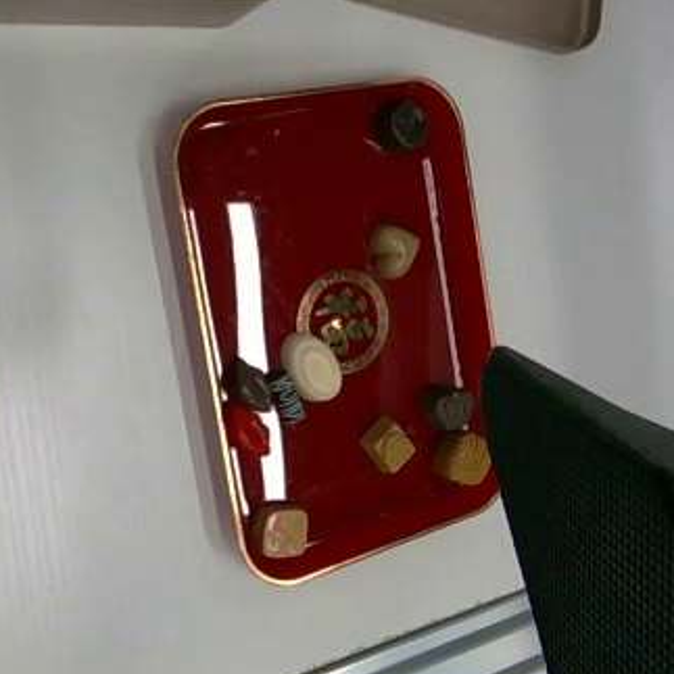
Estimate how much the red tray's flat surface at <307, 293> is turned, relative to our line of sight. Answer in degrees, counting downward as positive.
2
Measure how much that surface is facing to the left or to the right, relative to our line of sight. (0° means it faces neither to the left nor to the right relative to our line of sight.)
Right by 28°.
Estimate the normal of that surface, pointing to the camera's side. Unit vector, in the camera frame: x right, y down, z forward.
x=0.50, y=0.08, z=-0.86
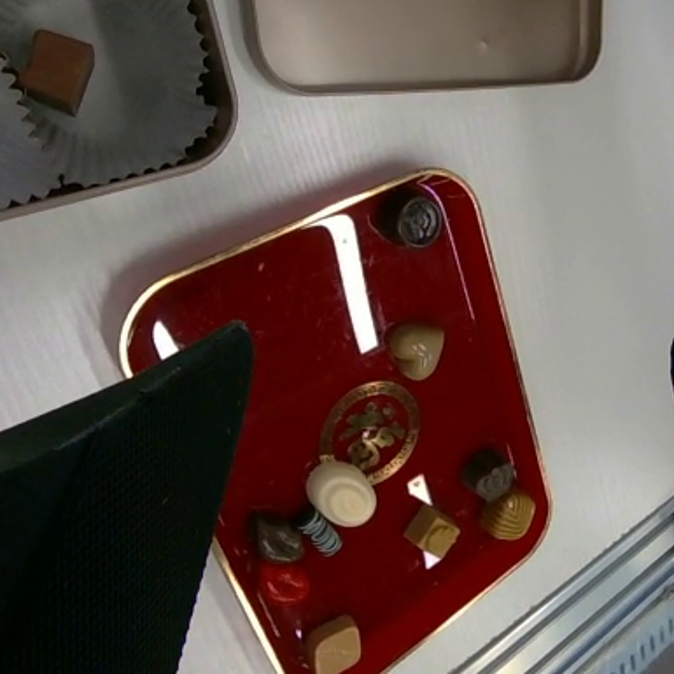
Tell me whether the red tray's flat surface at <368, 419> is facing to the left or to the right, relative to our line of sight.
Right.
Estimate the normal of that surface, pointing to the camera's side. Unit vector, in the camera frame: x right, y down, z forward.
x=0.40, y=0.28, z=-0.87
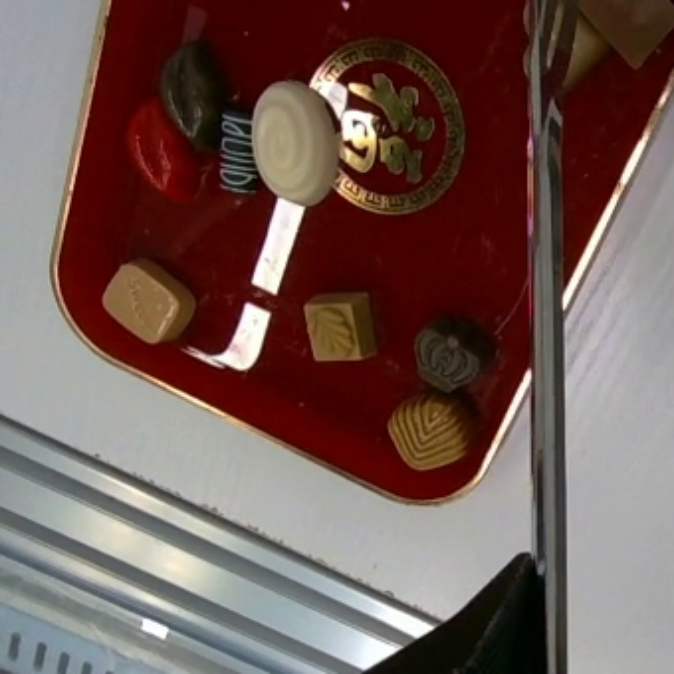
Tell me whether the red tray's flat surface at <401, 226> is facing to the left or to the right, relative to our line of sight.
Left.
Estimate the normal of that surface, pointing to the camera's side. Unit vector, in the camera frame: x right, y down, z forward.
x=-0.39, y=0.23, z=-0.89
